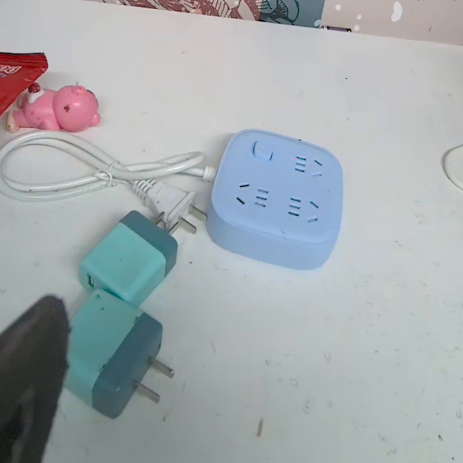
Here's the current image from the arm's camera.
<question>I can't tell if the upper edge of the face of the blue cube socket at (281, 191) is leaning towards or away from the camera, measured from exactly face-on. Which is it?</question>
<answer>away from the camera</answer>
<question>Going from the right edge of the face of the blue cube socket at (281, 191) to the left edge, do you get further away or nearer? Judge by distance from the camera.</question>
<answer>nearer</answer>
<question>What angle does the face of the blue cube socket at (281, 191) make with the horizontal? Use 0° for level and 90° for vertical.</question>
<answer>1°</answer>
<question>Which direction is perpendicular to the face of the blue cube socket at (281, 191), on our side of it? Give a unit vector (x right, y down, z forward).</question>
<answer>[0.14, -0.60, -0.79]</answer>
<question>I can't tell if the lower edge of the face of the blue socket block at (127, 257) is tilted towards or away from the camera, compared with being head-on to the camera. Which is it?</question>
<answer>towards the camera</answer>
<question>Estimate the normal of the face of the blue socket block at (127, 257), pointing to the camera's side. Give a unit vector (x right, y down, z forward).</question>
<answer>[0.13, -0.55, -0.83]</answer>
